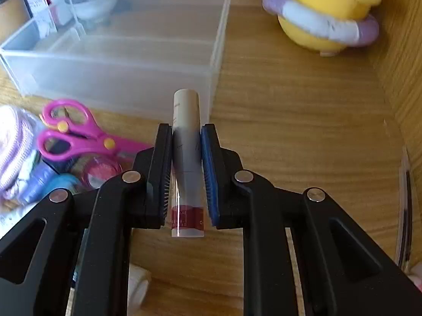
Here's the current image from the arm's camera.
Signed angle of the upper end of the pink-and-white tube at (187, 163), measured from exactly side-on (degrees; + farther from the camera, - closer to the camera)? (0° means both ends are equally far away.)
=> 22
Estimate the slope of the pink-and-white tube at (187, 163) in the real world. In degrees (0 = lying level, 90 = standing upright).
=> 8 degrees.
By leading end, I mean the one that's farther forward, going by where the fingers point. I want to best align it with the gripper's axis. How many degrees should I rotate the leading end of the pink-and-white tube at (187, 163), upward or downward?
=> Turn it downward by 34 degrees.
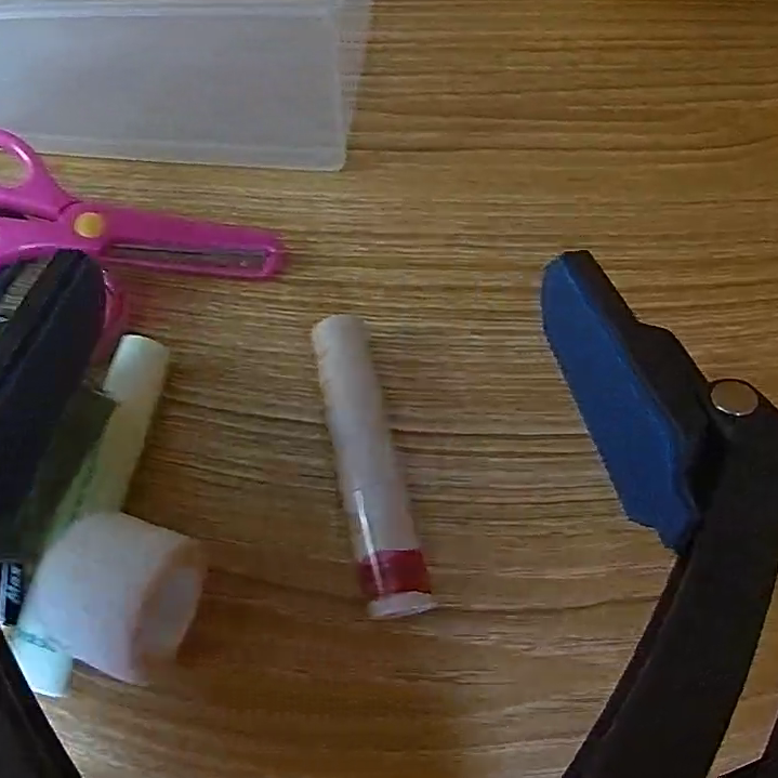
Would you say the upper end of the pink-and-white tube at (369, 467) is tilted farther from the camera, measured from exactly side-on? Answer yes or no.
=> Yes.
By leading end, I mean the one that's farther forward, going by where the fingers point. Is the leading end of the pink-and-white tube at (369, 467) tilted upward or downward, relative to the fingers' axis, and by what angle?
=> Upward by 26 degrees.
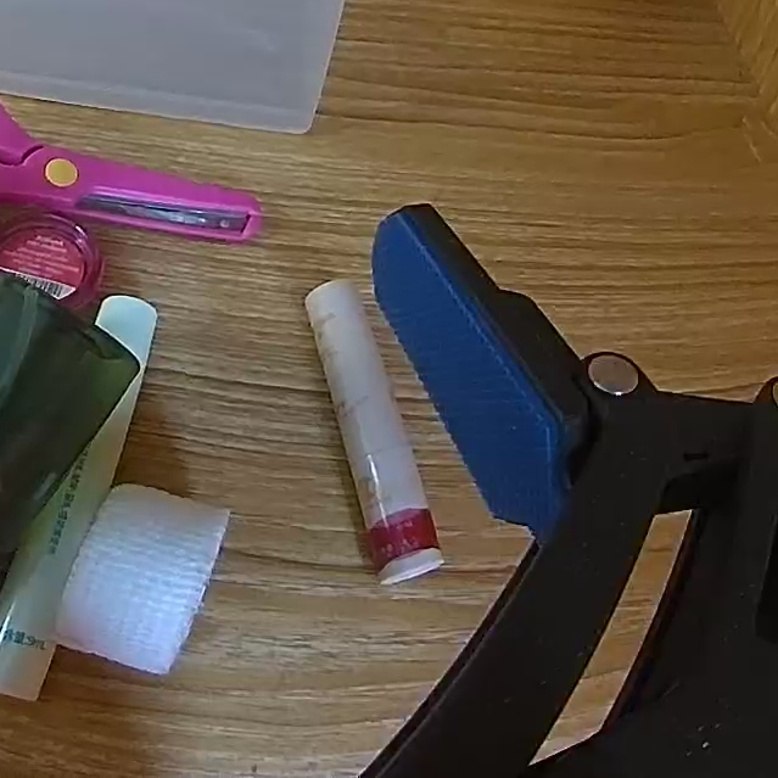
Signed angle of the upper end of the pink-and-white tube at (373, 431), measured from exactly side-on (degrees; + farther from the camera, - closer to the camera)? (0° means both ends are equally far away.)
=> 16
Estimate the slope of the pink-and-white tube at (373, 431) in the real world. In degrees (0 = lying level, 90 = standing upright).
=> 0 degrees.
